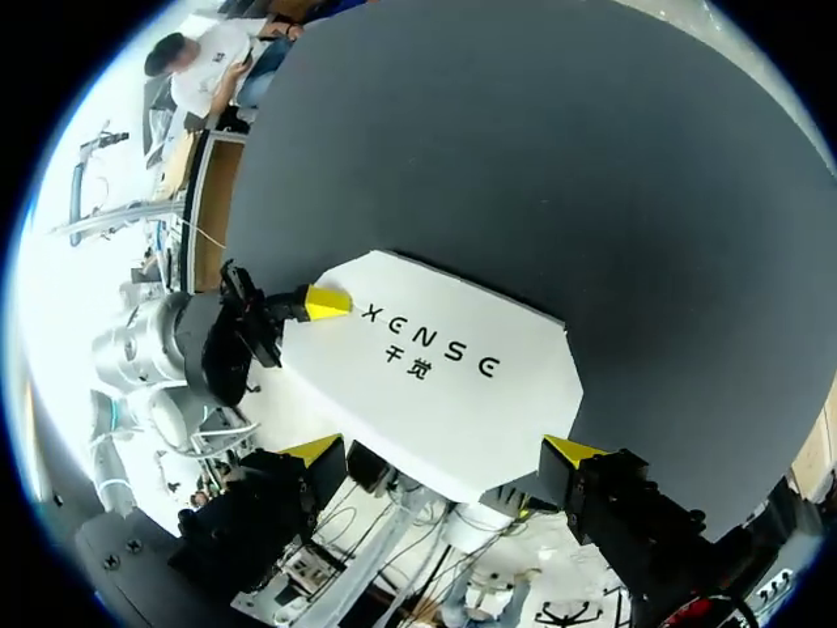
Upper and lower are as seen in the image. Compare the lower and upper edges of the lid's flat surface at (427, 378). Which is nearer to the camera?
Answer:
lower
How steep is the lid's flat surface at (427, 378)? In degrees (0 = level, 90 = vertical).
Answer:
51 degrees
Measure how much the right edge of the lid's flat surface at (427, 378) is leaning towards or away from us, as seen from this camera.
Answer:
towards by 5 degrees
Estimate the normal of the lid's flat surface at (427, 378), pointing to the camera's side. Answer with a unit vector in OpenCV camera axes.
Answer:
(-0.10, -0.60, -0.79)
